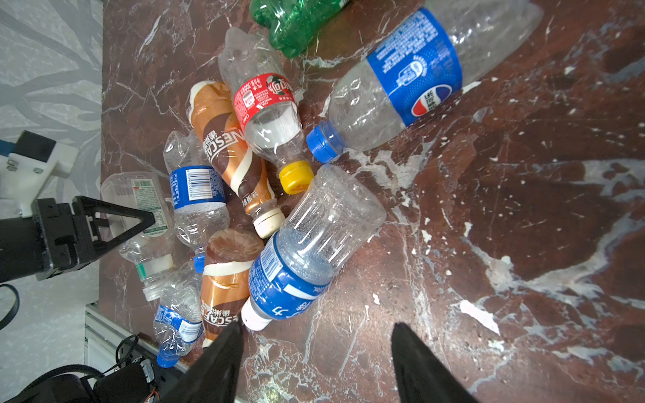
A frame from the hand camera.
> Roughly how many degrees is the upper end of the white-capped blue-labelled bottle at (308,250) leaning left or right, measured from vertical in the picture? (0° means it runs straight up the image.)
35 degrees right
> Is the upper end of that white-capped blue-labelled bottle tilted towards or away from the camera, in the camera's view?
towards
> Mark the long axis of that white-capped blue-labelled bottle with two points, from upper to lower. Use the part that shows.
(358,180) and (251,330)
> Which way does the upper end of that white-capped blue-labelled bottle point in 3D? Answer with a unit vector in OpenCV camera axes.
(0.57, -0.78, -0.26)
